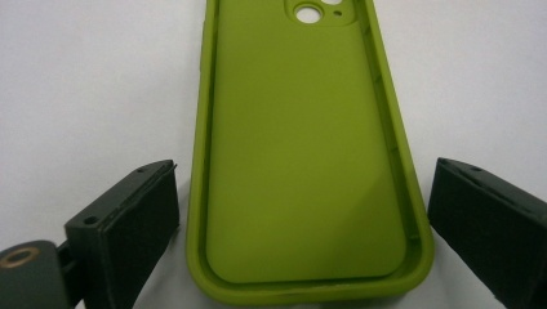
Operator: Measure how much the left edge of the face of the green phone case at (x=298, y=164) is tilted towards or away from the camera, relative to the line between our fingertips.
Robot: towards the camera by 1 deg
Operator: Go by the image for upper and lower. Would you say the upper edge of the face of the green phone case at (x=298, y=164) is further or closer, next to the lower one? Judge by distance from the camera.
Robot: further
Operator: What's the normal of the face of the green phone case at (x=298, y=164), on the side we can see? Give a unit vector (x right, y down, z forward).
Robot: [0.02, -0.39, -0.92]
